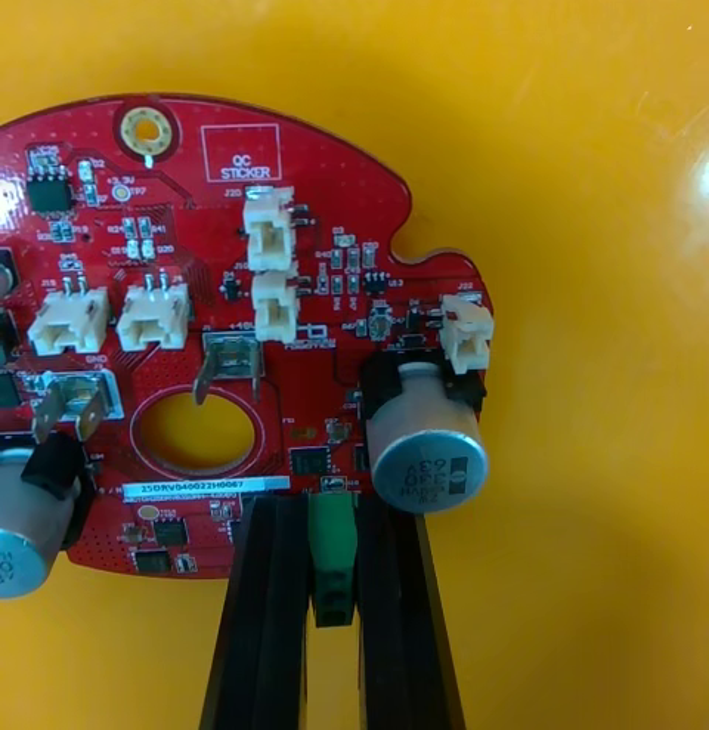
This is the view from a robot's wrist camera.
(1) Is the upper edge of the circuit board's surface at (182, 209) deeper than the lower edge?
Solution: Nope
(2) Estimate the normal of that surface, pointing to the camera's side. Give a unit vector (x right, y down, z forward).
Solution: x=0.07, y=0.63, z=-0.77
